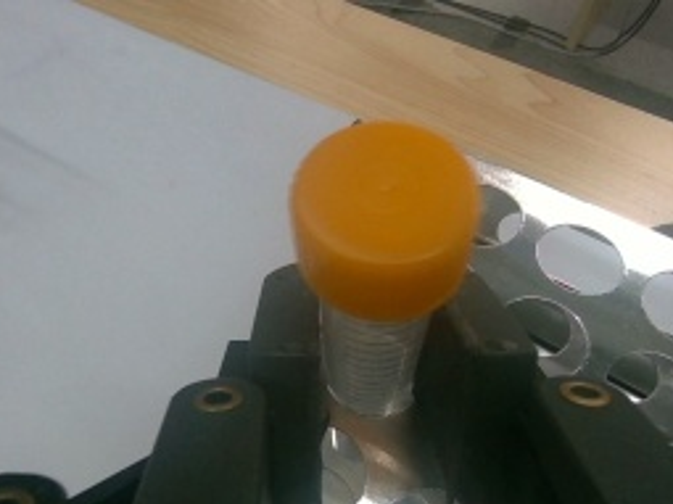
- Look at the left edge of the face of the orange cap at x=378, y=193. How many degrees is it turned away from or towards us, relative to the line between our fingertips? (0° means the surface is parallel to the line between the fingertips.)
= Away by 4 degrees.
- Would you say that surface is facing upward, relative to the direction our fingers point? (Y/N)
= Y
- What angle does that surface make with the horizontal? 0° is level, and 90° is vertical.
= 8 degrees.
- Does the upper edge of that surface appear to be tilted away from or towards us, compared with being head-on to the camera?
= Away.
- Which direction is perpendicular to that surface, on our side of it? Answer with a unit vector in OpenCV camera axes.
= (-0.04, -0.49, -0.87)
